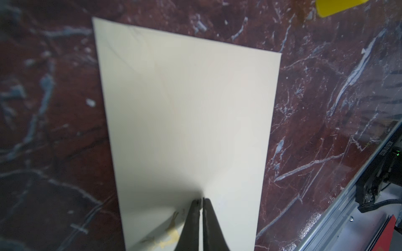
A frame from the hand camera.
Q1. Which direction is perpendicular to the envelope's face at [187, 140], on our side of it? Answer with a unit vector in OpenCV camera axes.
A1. (0.44, 0.23, -0.87)

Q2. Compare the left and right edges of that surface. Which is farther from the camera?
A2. The right edge

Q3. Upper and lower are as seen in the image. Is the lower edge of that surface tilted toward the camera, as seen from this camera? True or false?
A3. False

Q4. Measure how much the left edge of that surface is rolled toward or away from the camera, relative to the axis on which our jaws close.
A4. Toward the camera by 26 degrees

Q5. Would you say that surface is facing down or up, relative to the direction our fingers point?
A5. Up

